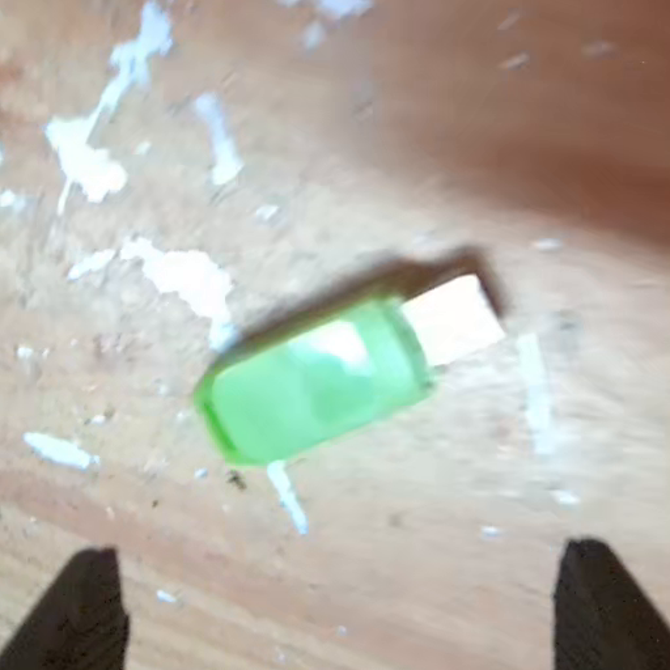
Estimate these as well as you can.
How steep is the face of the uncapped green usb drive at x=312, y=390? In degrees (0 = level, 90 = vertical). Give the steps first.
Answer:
Normal (right, down, forward): (-0.23, 0.42, -0.88)
Up: (-0.26, 0.42, -0.87)
Result: 2 degrees
